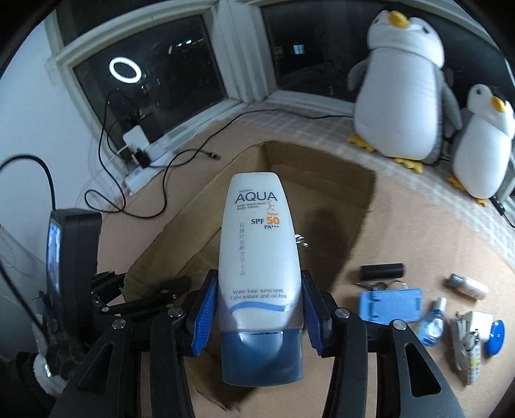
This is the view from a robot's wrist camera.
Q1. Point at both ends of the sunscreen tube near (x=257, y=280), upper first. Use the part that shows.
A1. (x=253, y=172) and (x=262, y=386)

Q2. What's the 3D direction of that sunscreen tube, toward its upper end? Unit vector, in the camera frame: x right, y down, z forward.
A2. x=-0.04, y=-0.82, z=0.57

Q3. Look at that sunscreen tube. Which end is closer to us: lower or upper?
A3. the lower end

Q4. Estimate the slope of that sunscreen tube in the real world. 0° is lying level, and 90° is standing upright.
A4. 5°

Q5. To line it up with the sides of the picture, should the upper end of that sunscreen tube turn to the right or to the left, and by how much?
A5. turn it 2° to the right

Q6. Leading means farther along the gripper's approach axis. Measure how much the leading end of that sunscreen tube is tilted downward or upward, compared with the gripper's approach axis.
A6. 44° upward

